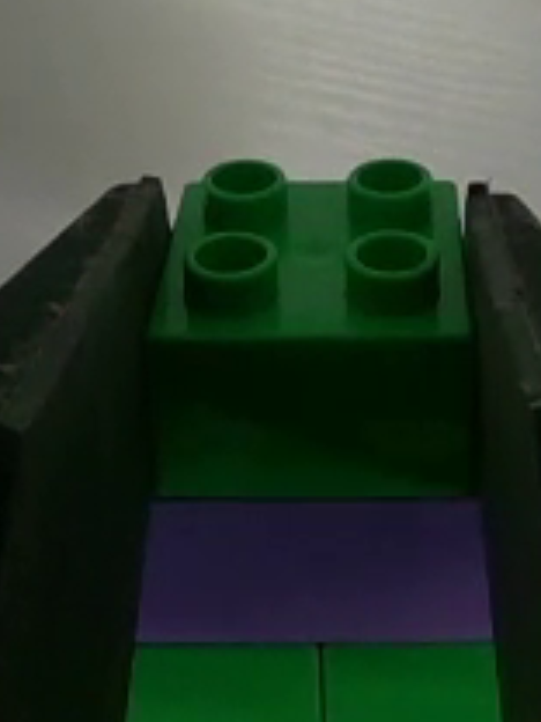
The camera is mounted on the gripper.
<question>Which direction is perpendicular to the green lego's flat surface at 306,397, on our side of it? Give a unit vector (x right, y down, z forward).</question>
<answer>x=-0.06, y=0.57, z=-0.82</answer>
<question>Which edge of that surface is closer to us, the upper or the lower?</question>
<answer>The upper edge</answer>
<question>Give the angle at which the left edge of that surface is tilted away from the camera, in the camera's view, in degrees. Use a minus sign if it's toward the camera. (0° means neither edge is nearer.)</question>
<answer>3</answer>
